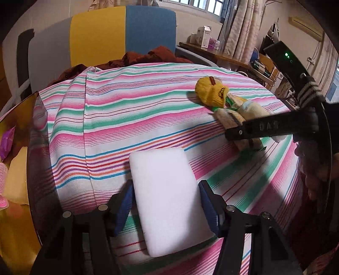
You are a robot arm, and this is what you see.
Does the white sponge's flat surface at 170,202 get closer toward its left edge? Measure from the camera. Yes.
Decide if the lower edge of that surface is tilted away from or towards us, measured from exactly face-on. Towards us.
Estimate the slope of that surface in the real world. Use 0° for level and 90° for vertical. 5°.
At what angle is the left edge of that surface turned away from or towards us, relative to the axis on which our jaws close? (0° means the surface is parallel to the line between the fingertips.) 7° towards us.
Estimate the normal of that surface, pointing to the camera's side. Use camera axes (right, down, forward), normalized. [0.15, -0.62, -0.77]
